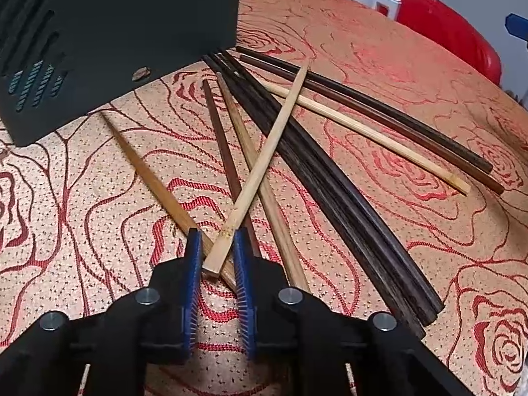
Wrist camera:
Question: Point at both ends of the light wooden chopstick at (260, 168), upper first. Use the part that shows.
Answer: (308, 60) and (207, 273)

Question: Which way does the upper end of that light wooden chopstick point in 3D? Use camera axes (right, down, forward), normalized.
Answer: (0.32, -0.74, 0.59)

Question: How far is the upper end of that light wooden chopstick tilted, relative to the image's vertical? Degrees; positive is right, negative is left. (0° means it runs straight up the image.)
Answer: 25

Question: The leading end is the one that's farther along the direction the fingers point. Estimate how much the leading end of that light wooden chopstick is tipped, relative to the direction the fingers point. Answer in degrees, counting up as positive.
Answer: 33

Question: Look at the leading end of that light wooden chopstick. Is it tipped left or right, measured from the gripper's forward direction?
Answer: Right

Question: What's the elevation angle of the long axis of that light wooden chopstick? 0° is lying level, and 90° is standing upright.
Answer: 0°

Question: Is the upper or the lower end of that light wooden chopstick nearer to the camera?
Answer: Lower

